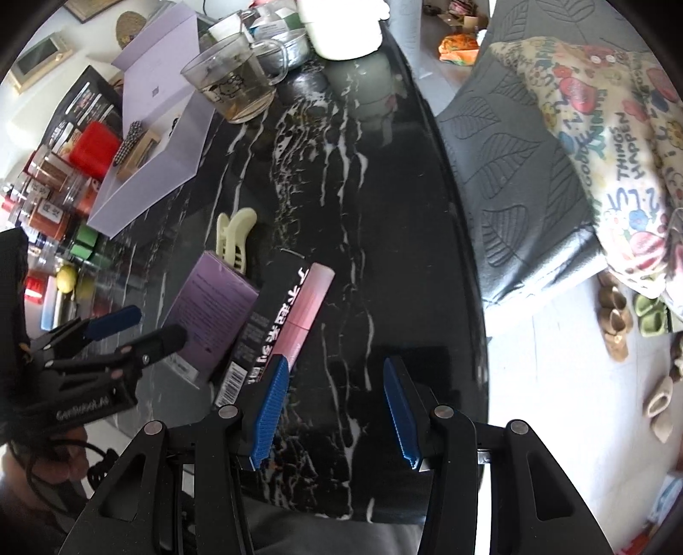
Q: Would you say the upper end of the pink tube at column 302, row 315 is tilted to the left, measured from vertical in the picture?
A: no
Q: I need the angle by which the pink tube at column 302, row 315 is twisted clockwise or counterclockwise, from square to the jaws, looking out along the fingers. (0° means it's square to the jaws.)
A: 25° clockwise
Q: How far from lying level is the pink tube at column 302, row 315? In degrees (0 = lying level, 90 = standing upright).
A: 0°
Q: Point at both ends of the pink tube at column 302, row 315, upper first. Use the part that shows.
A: column 324, row 266 and column 280, row 365
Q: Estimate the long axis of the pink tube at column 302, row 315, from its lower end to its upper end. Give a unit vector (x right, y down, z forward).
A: x=0.40, y=-0.90, z=0.20
